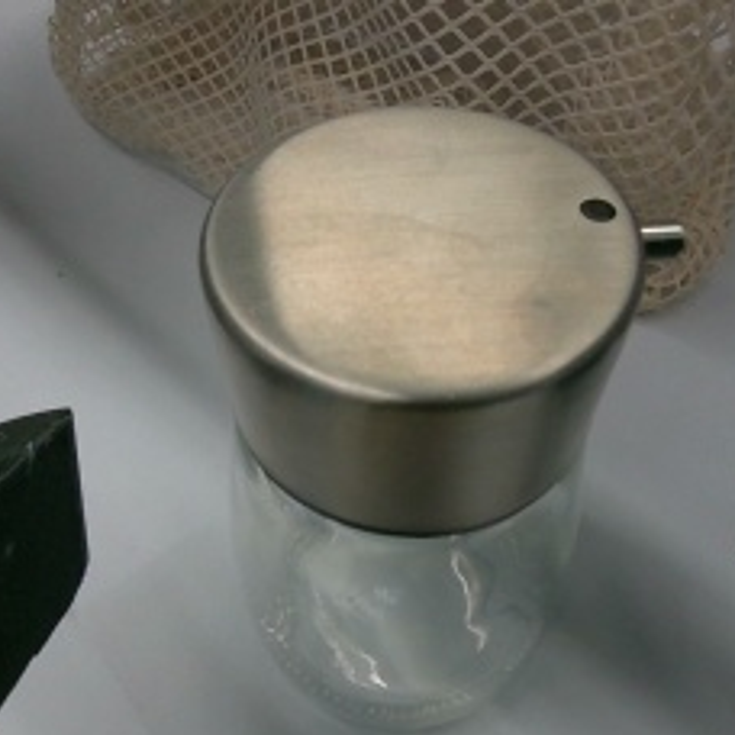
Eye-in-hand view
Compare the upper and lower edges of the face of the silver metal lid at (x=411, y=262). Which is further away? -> upper
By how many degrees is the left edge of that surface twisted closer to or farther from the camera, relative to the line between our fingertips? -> farther by 2°
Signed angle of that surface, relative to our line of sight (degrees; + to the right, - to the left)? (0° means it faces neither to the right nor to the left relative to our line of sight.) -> 3
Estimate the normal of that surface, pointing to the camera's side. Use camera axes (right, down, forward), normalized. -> x=-0.01, y=-0.61, z=-0.79
